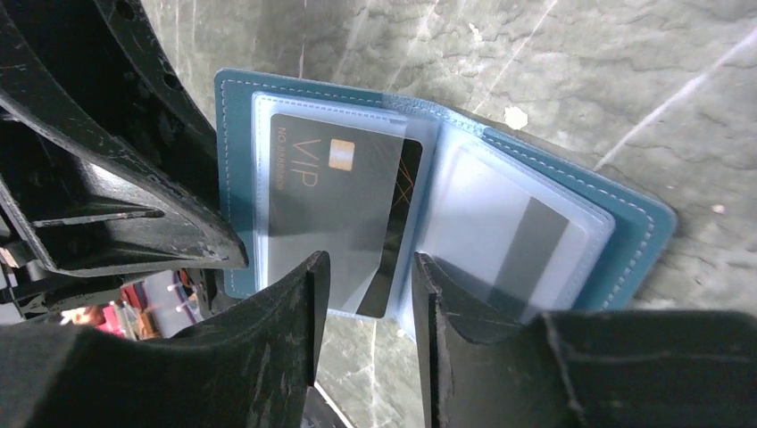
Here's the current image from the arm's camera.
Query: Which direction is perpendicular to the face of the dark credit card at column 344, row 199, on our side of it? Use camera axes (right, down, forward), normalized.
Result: (-0.16, 0.44, -0.89)
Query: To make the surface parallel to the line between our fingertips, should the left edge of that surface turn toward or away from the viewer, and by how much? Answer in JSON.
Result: {"turn": "toward", "degrees": 8}
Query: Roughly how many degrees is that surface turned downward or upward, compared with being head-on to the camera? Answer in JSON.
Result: {"direction": "down", "degrees": 25}
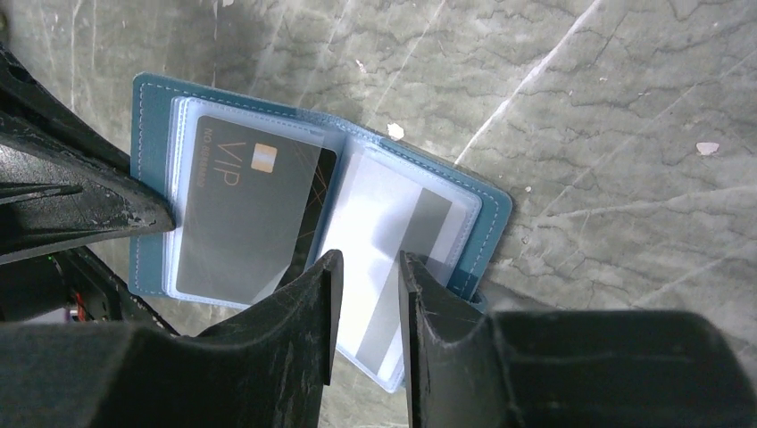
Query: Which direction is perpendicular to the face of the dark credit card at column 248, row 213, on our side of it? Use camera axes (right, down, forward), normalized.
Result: (0.08, 0.42, -0.90)
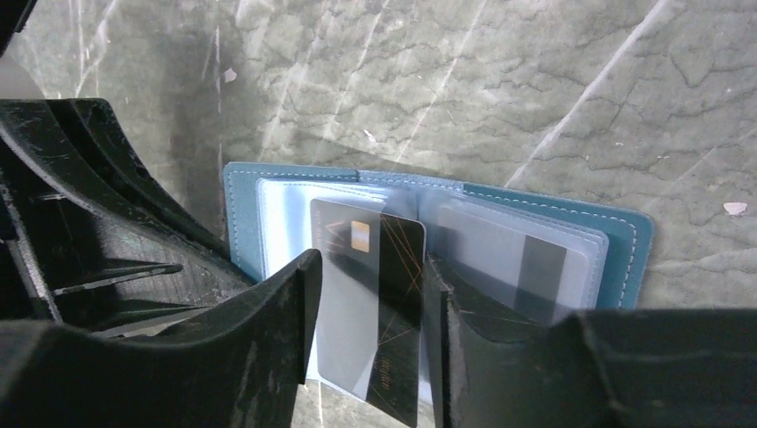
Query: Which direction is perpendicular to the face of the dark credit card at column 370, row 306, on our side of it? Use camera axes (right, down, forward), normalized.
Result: (-0.51, 0.20, -0.84)
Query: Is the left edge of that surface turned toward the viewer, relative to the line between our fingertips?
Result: Nope.
